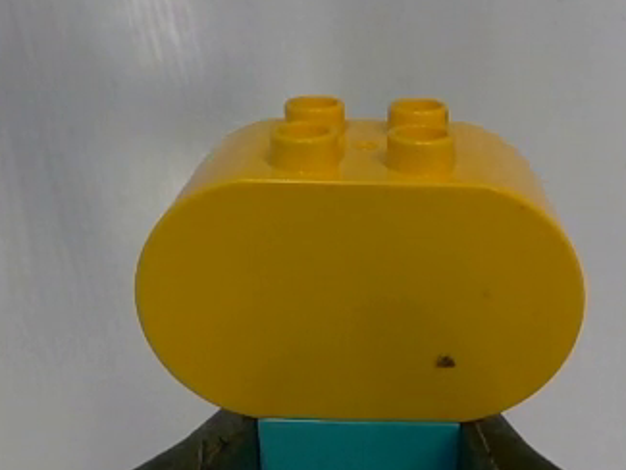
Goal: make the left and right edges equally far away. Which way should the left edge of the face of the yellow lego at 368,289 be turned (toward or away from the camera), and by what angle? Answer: turn it toward the camera by 1°
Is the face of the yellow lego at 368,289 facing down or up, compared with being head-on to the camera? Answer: down
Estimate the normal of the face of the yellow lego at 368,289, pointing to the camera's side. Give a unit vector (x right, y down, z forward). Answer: (-0.08, 0.46, -0.88)
